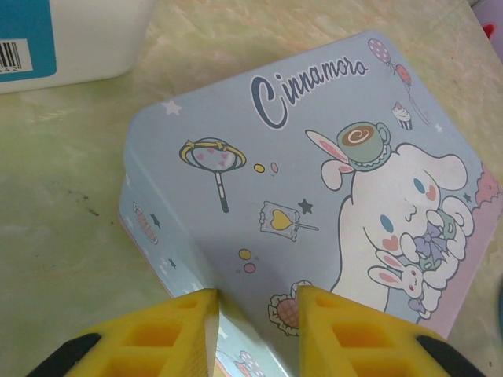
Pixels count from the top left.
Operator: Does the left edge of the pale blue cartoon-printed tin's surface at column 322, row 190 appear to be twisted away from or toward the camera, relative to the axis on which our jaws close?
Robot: Toward.
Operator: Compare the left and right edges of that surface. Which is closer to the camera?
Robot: Left.
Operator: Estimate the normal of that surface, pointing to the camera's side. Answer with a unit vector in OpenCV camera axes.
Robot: [0.42, -0.36, -0.83]
